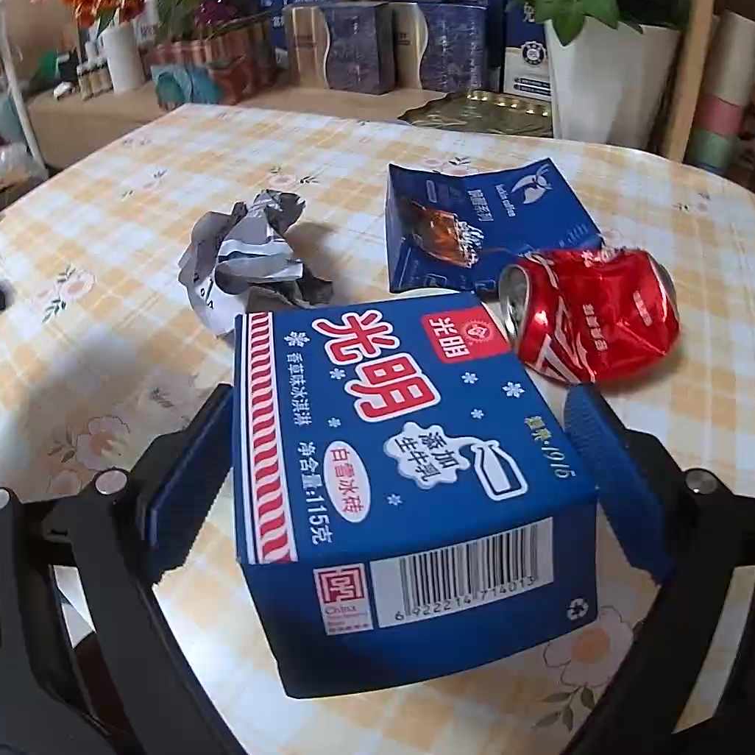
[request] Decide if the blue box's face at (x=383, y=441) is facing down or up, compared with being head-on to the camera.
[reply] up
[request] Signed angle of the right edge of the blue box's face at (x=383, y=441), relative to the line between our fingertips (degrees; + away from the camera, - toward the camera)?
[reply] 4
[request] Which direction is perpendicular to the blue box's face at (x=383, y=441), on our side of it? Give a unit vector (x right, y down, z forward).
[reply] x=0.03, y=-0.75, z=-0.66
